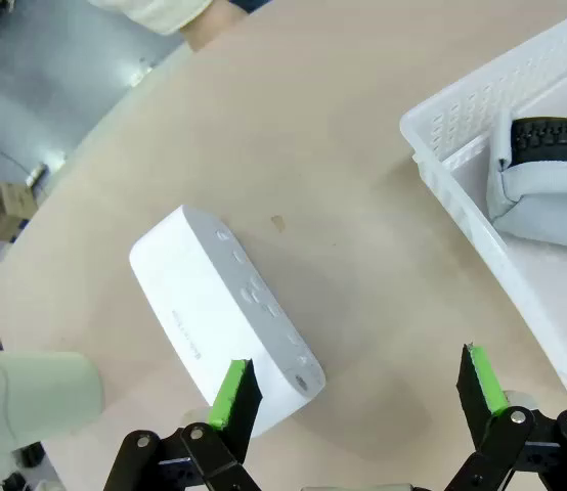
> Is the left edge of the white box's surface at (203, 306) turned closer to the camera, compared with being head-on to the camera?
No
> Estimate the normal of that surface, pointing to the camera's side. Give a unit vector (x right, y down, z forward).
[-0.28, -0.16, -0.95]
